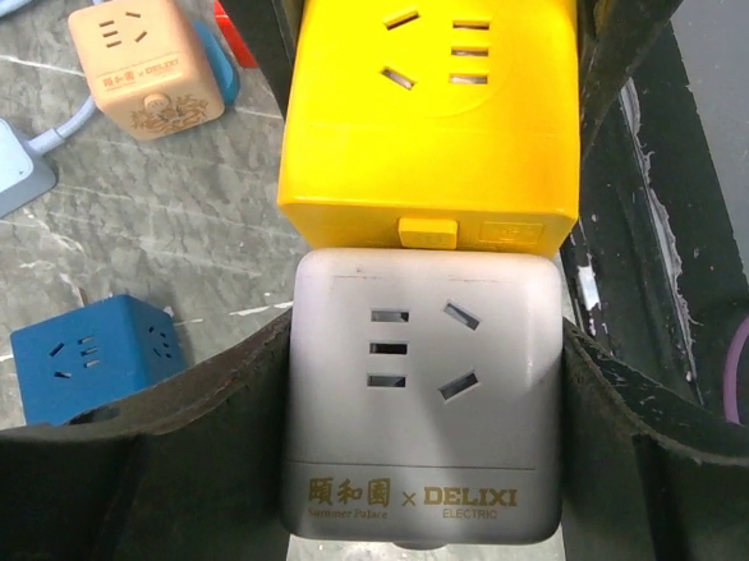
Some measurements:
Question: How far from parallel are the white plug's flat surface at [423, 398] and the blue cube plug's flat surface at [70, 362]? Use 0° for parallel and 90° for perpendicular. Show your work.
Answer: Normal (right, down, forward): x=-0.12, y=-0.16, z=-0.98
Other normal: x=-0.10, y=-0.24, z=-0.97
Result: 5°

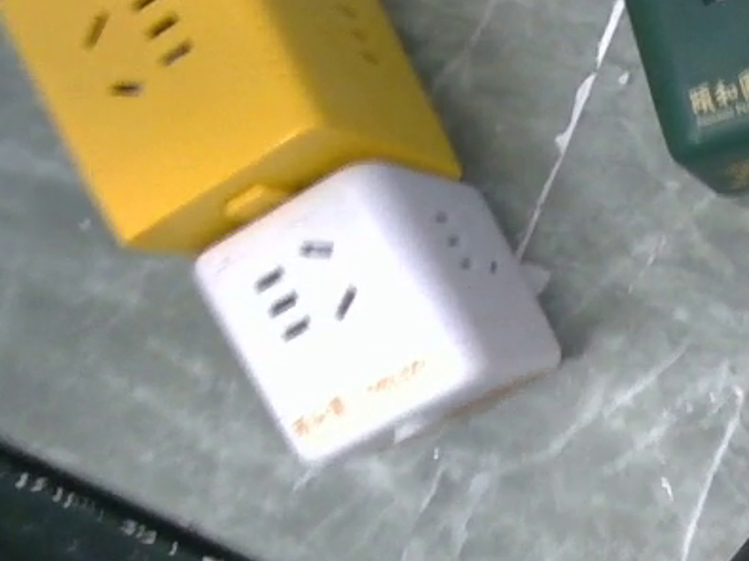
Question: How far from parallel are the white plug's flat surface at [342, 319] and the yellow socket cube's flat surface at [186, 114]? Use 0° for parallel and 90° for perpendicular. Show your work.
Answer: Normal (right, down, forward): x=-0.54, y=0.00, z=-0.84
Other normal: x=-0.58, y=-0.03, z=-0.81
Result: 4°

